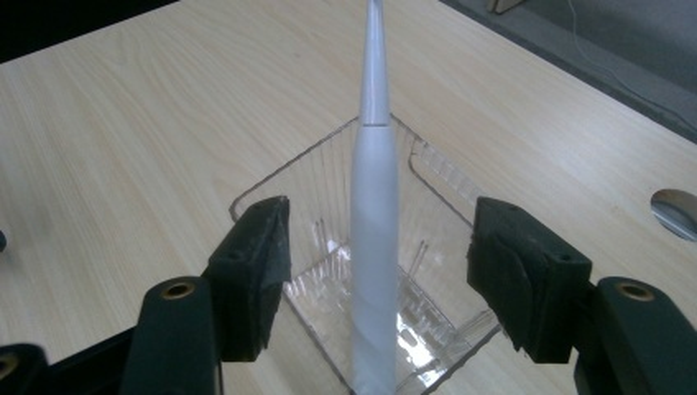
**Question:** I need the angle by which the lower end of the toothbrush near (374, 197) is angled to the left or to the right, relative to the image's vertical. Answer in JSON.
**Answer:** {"direction": "right", "degrees": 1}

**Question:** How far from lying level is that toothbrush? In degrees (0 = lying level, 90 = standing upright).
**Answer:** 38°.

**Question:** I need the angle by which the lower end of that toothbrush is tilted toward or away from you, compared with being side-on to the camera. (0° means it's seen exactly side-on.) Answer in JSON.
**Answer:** {"direction": "away", "degrees": 6}

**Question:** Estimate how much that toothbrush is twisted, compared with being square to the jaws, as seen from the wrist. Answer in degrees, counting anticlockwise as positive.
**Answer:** 1

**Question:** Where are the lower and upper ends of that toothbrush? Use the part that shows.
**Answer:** (376, 394) and (372, 0)

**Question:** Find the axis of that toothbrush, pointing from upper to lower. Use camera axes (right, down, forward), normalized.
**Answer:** (0.02, 1.00, 0.07)

